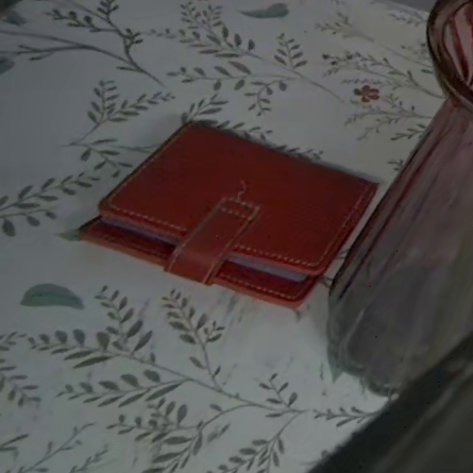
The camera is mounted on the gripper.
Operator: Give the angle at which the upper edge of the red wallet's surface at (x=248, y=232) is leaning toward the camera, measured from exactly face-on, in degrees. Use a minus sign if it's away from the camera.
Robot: -38
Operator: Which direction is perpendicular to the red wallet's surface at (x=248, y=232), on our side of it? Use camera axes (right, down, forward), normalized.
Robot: [0.09, -0.61, -0.79]
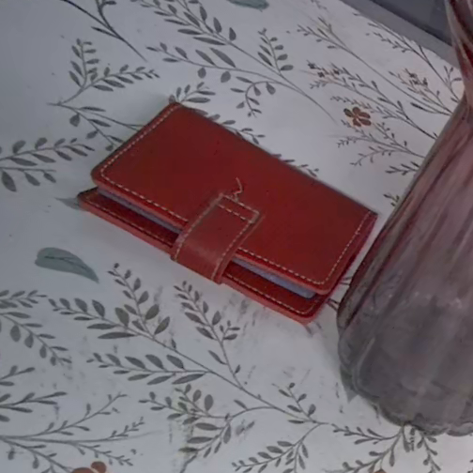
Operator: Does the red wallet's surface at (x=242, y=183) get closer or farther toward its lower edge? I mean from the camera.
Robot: Closer
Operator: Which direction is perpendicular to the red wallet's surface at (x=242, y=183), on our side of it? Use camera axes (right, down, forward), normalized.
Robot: [0.10, -0.62, -0.78]
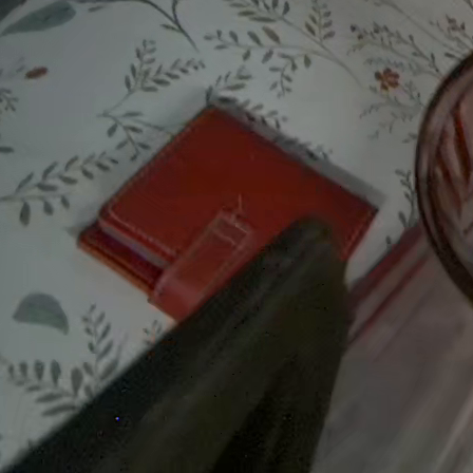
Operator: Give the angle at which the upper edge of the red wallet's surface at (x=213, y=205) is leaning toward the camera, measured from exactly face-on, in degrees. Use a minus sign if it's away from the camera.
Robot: -29
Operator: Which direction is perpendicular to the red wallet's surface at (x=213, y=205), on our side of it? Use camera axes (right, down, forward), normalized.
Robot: [0.09, -0.45, -0.89]
